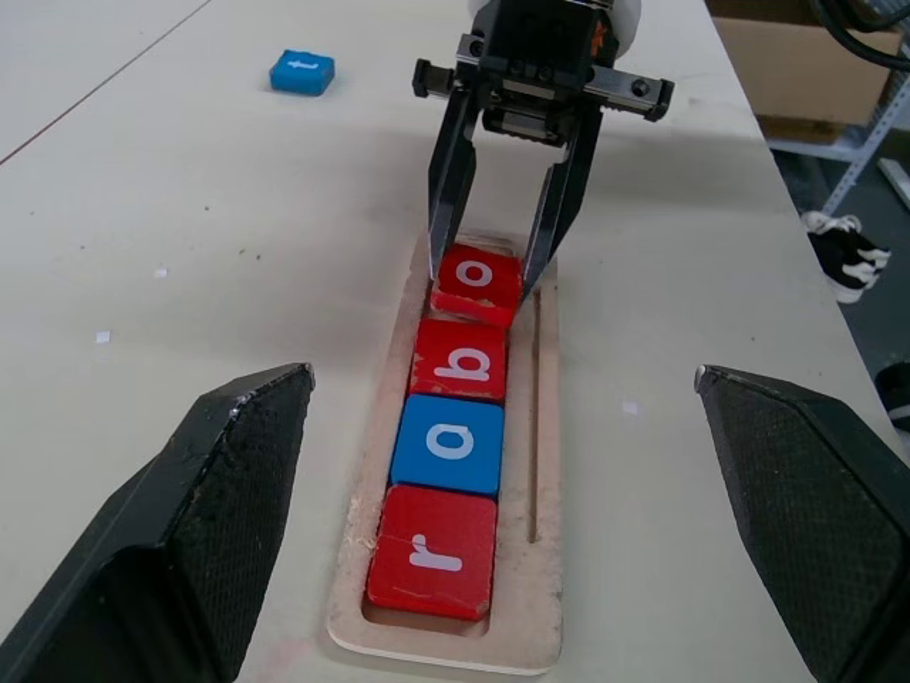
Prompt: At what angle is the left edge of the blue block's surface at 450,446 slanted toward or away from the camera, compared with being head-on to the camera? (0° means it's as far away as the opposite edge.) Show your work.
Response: Normal (right, down, forward): x=0.08, y=-0.65, z=-0.76
Result: 5 degrees toward the camera

